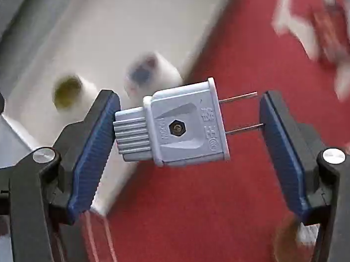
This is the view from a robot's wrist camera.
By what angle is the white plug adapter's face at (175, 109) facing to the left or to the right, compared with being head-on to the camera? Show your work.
Normal (right, down, forward): (-0.13, 0.11, -0.99)
Result: 8 deg to the left.
